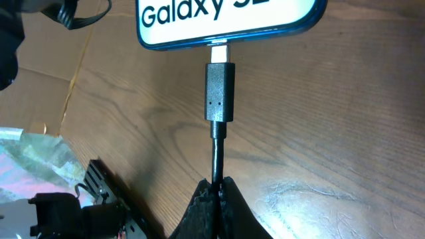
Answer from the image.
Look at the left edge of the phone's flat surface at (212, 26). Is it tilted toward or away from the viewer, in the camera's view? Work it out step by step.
Normal (right, down, forward): (-0.49, 0.11, -0.86)
Result: away
